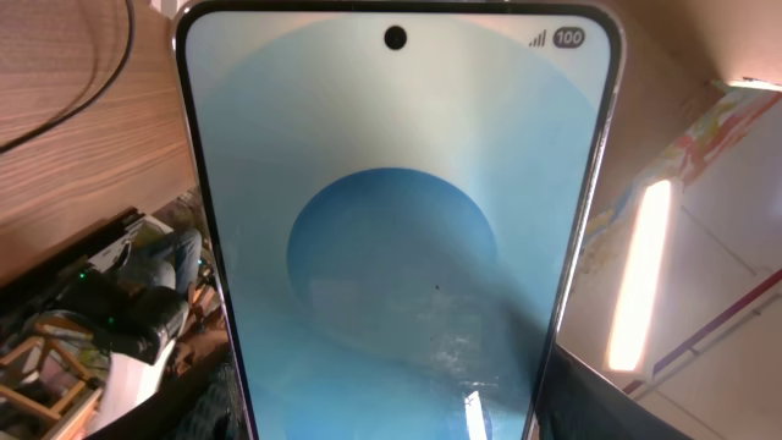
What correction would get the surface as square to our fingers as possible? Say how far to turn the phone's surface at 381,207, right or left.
Turn it right by 2 deg

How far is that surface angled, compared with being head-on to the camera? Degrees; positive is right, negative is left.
-3

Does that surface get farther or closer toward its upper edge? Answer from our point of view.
Closer

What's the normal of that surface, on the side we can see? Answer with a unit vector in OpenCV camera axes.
x=-0.03, y=0.40, z=-0.91

